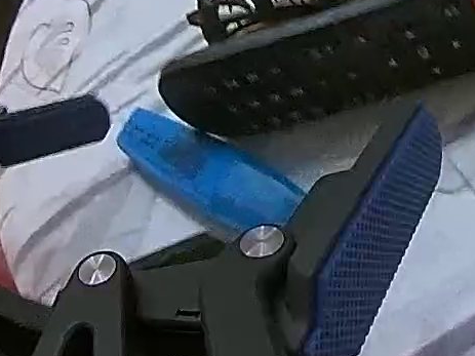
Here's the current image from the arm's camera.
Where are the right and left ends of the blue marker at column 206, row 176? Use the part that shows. column 296, row 219 and column 120, row 127
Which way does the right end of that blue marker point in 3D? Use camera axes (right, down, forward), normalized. x=0.64, y=0.26, z=-0.72
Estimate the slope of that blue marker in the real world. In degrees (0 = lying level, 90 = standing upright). 1 degree
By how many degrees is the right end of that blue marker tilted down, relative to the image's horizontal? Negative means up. 27
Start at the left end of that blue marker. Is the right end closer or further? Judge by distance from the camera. closer
